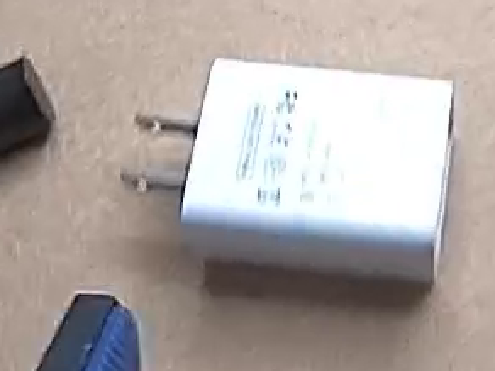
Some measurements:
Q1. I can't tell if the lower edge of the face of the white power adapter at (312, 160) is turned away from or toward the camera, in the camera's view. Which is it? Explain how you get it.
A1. Normal (right, down, forward): (-0.17, -0.35, -0.92)
Result: Toward

